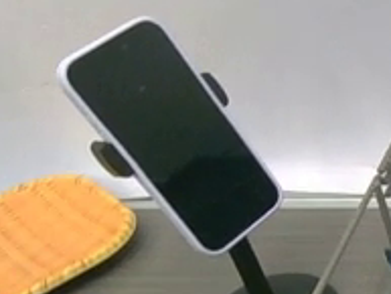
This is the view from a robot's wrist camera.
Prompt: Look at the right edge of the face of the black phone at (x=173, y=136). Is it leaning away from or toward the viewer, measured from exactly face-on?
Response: away

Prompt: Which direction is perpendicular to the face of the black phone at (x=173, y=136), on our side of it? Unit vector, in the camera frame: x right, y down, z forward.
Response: [0.40, -0.03, -0.92]

